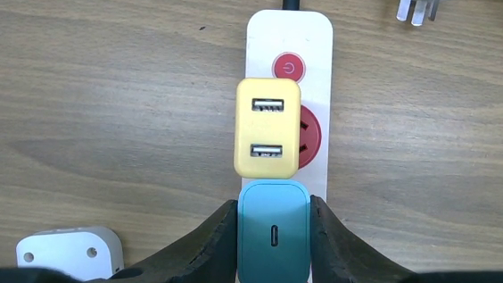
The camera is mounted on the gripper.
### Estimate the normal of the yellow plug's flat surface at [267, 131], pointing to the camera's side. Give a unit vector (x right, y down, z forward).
(-0.08, -0.03, -1.00)

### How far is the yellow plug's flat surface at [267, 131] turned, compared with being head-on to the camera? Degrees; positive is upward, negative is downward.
3

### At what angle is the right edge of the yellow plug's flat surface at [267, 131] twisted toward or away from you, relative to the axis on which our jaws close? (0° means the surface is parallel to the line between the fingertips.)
Away by 1 degree.

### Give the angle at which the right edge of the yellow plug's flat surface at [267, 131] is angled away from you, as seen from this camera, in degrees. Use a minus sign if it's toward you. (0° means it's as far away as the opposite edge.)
-2

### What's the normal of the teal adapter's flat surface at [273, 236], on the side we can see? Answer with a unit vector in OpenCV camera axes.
(-0.07, -0.07, -1.00)

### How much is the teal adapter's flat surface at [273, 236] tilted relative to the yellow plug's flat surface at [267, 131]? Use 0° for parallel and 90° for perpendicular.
2 degrees.

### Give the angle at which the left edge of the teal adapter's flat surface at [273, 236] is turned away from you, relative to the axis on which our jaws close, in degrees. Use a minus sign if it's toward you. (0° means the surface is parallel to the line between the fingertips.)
-2

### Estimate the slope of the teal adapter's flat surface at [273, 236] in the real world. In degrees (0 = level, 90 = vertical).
4 degrees.

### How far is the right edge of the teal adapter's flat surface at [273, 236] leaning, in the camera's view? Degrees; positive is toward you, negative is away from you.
0

